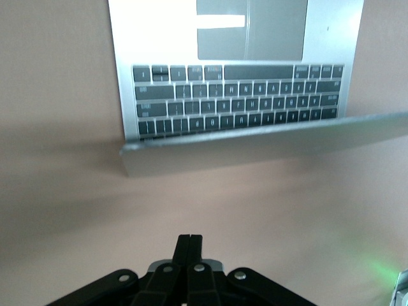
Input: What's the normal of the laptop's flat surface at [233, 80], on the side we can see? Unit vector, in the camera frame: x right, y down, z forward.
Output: (0.31, 0.29, -0.90)
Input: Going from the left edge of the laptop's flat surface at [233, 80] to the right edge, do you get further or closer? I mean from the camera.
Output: Further
